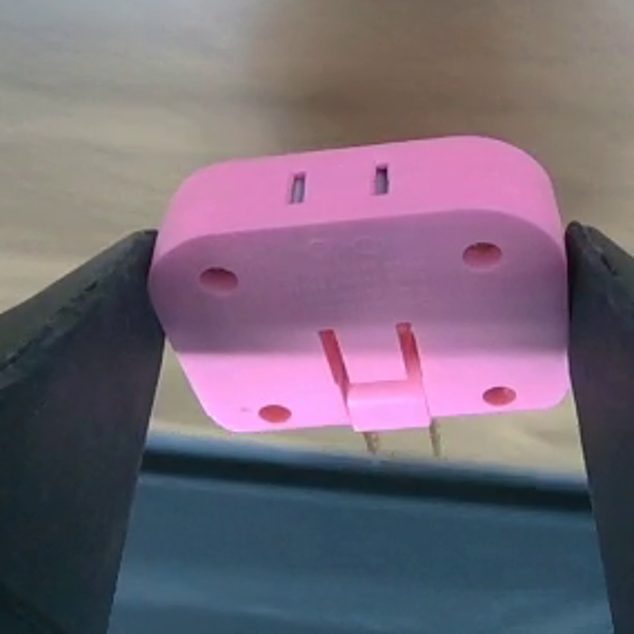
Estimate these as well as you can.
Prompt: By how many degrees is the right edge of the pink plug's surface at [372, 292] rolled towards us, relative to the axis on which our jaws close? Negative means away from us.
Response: 1

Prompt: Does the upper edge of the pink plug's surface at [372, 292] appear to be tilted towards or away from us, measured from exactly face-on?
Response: towards

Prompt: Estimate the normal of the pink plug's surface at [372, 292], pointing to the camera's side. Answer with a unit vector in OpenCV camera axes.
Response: [-0.08, 0.74, -0.67]

